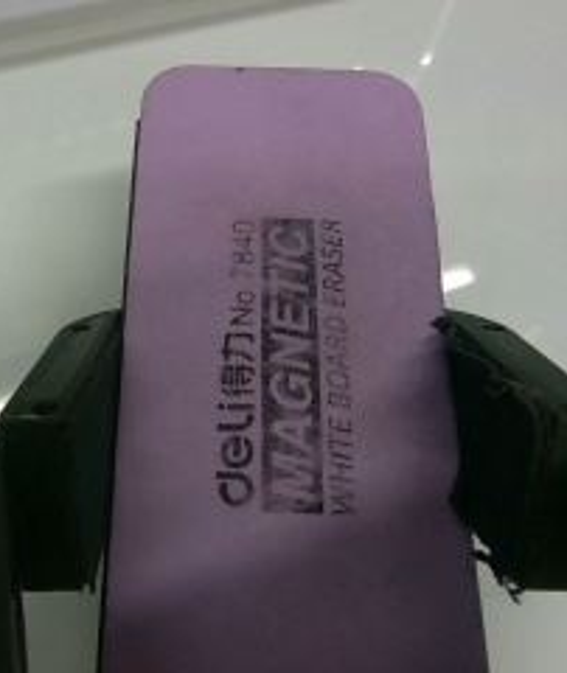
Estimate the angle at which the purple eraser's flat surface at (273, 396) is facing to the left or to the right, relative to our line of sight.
7° right

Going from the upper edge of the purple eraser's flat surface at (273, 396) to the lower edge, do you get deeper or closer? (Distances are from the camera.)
closer

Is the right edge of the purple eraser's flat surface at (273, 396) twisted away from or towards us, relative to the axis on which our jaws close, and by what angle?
2° away

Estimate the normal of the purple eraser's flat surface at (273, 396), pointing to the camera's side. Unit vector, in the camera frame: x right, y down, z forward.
[0.13, -0.35, -0.93]

